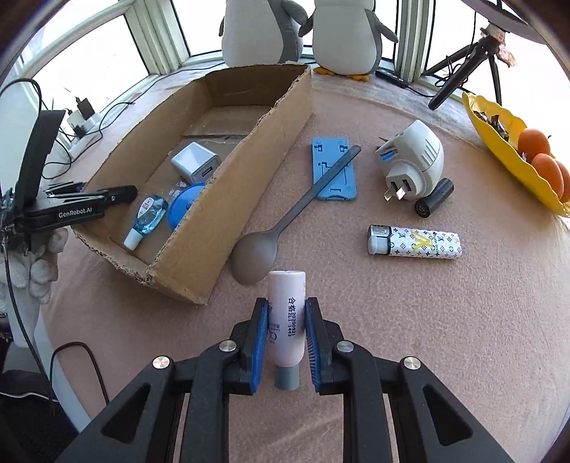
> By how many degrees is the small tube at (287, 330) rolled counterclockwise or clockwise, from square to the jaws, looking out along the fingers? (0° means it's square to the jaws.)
counterclockwise by 1°
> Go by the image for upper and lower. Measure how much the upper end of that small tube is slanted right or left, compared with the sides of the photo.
0°
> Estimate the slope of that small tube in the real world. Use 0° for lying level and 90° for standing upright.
27°
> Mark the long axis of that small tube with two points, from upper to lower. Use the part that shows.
(286, 270) and (287, 390)
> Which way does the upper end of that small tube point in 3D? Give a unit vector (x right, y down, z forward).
x=-0.01, y=-1.00, z=0.04
